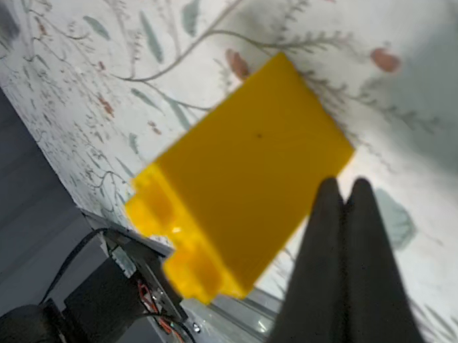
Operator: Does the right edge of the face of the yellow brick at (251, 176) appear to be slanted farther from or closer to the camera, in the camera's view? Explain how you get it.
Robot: Normal (right, down, forward): (0.29, -0.13, -0.95)
Result: Farther from the camera.
